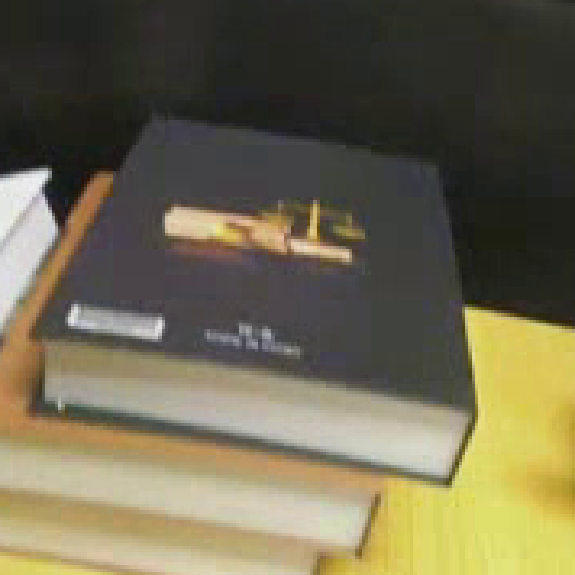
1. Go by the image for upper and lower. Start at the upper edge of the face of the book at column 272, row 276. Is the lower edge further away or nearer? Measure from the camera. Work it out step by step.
Normal (right, down, forward): (0.16, -0.86, -0.48)
Result: Nearer
